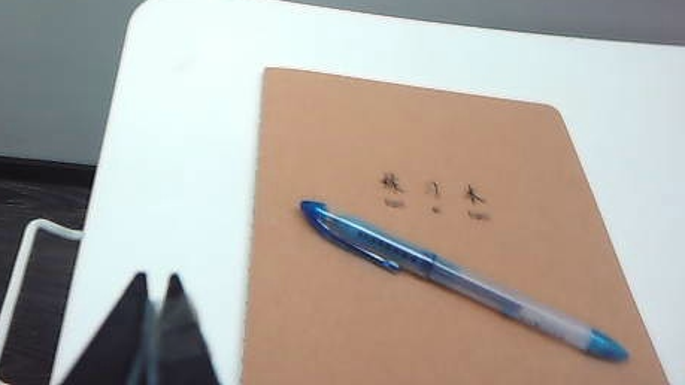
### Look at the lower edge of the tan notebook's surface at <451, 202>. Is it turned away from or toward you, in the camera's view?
Toward

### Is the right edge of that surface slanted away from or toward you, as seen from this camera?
Away

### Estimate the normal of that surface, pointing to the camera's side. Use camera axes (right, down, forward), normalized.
(0.20, -0.63, -0.75)

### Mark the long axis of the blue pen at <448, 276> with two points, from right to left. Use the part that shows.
<628, 354> and <298, 210>

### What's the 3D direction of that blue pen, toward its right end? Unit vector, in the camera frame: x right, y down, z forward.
(0.93, 0.37, -0.03)

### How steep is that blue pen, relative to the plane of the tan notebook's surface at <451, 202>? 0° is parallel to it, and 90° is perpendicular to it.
1 degree

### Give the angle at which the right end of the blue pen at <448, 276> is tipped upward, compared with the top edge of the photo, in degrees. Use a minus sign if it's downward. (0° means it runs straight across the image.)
-24

